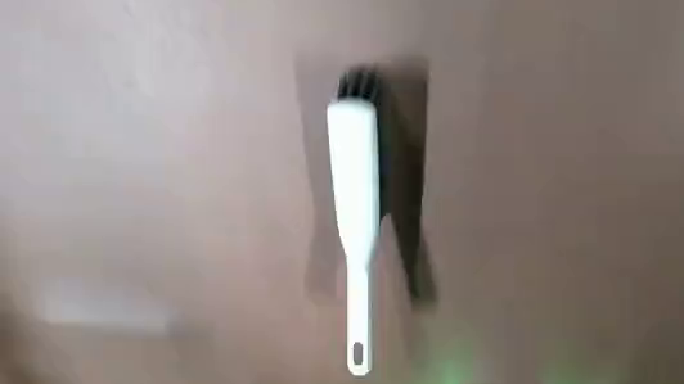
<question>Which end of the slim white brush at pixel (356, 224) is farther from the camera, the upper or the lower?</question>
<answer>the lower end</answer>
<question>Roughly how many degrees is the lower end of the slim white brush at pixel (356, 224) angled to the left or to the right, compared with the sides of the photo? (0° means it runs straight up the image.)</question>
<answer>to the right by 2 deg</answer>
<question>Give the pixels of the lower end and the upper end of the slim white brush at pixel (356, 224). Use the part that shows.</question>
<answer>(362, 375) and (351, 71)</answer>
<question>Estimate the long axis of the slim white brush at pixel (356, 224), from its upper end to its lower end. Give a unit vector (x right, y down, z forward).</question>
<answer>(0.04, 0.90, 0.42)</answer>
